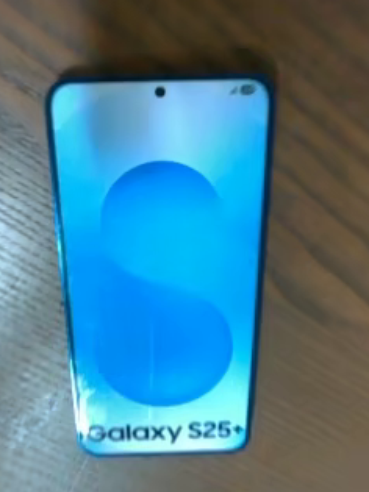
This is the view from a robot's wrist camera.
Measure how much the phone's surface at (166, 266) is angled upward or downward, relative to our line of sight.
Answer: downward by 22 degrees
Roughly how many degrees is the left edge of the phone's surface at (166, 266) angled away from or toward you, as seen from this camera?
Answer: toward me by 4 degrees
